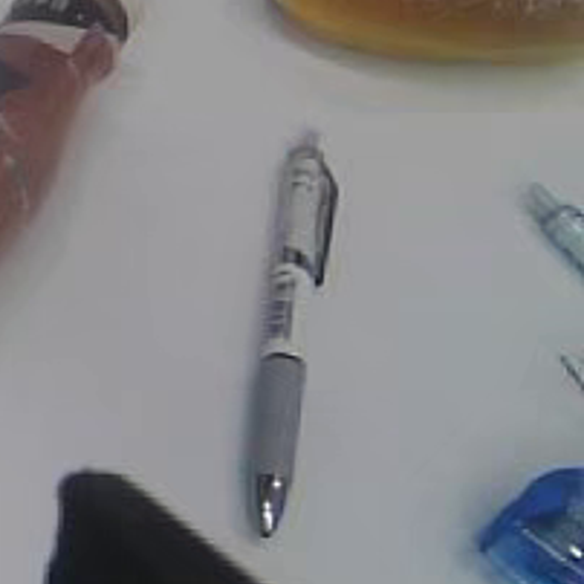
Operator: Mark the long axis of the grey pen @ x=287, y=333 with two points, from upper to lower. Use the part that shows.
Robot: x=316, y=134 and x=257, y=533
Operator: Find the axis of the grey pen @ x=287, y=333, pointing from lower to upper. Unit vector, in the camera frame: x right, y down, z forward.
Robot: x=0.11, y=-0.76, z=0.64
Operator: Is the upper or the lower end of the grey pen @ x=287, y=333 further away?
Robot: The upper end.
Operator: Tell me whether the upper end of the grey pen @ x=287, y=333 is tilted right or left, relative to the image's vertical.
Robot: Right.
